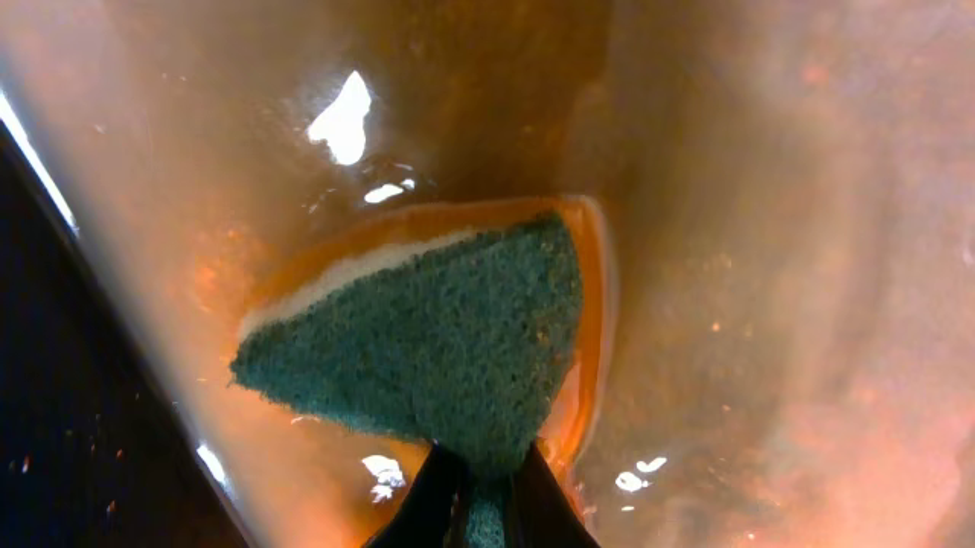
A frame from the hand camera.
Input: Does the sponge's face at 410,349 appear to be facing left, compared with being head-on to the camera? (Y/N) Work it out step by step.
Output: Normal (right, down, forward): (-0.11, 0.14, -0.98)
Result: Y
